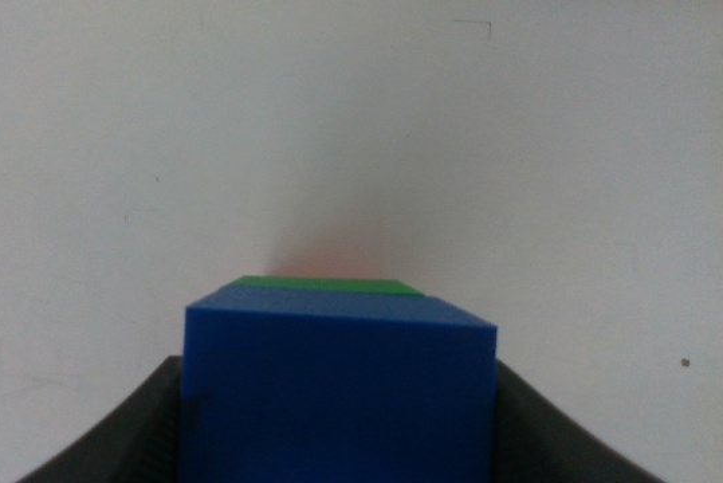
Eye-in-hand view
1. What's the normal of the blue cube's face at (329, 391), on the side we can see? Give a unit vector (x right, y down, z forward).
(0.11, -0.07, -0.99)
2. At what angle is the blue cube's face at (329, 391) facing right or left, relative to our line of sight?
right by 3 deg
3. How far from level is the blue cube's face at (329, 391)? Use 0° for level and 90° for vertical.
0 deg
